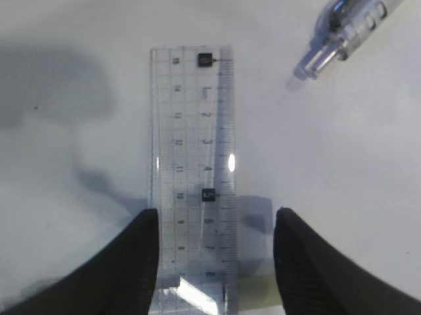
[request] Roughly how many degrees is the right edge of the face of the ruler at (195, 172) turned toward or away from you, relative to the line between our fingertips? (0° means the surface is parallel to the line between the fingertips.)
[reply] Away by 1 degree
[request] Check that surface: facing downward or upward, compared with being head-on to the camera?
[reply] Down
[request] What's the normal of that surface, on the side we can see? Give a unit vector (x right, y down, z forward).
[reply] x=0.01, y=0.18, z=-0.98
